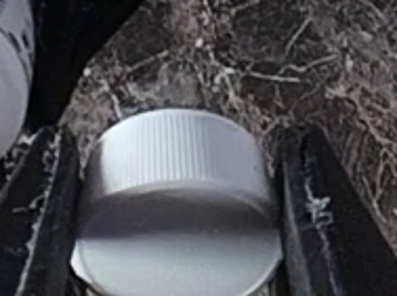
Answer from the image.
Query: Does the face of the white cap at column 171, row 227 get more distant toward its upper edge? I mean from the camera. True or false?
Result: False.
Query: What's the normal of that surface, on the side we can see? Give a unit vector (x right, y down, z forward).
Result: [0.01, 0.61, -0.79]
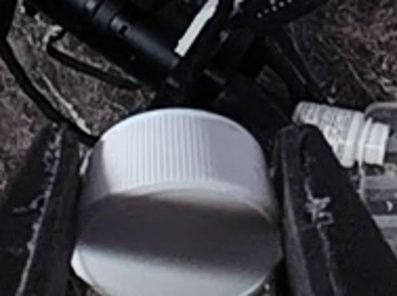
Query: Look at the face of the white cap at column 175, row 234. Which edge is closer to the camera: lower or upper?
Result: Upper.
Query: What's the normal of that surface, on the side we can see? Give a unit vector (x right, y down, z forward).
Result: [0.04, 0.69, -0.73]
